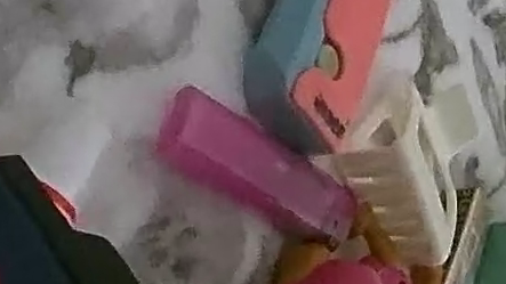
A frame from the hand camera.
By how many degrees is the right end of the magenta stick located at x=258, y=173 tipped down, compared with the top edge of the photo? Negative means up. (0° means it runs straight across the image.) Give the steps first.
Ends: right x=350, y=232; left x=163, y=115
Result: 32
